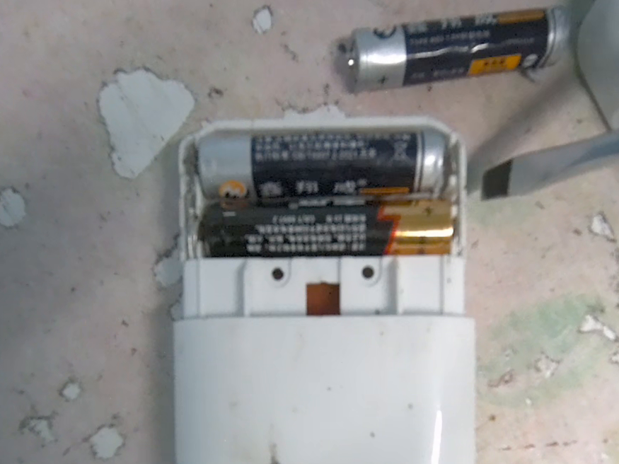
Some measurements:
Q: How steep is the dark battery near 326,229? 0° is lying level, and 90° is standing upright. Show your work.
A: Ends: right 454,226; left 198,232
Axis, left to right (right, down, forward): [1.00, -0.03, -0.04]
Up: [0.02, -0.28, -0.96]
Result: 4°
